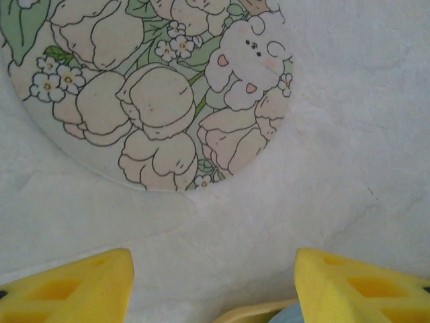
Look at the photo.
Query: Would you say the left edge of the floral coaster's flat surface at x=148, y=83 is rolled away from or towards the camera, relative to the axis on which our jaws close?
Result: Towards the camera
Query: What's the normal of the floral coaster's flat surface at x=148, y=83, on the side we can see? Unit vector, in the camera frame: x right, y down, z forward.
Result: x=0.35, y=0.03, z=-0.94
